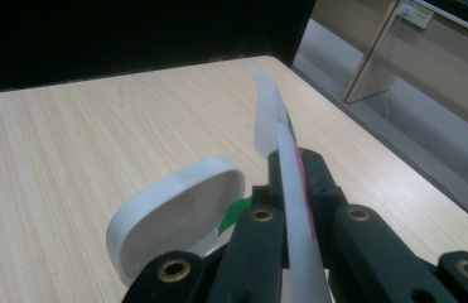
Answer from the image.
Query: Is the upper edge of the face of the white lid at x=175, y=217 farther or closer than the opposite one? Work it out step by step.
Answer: Normal (right, down, forward): (0.63, 0.66, -0.41)
Result: closer
